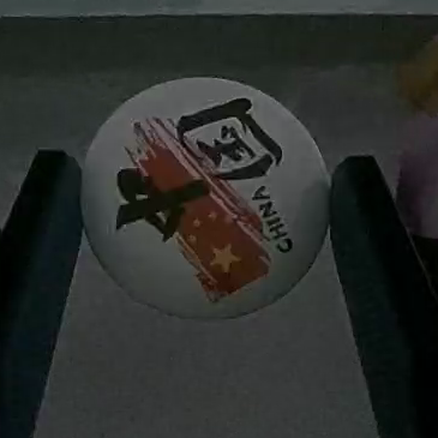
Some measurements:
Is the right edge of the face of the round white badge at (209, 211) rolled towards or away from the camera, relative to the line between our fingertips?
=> towards
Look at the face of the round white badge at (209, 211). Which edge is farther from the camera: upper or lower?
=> upper
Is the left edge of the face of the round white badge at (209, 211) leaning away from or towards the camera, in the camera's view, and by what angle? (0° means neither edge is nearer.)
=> 7 degrees away
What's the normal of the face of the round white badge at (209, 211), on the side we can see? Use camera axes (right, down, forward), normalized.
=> x=-0.11, y=-0.14, z=-0.98
